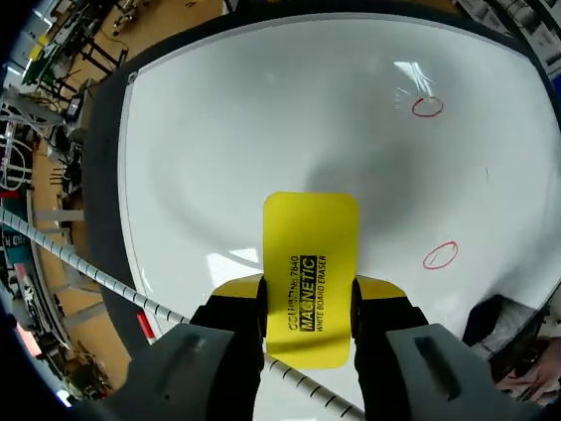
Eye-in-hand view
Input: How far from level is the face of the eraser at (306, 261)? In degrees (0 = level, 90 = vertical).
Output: 8°.
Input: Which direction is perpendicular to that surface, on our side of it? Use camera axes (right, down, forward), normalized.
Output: (-0.06, -0.11, -0.99)
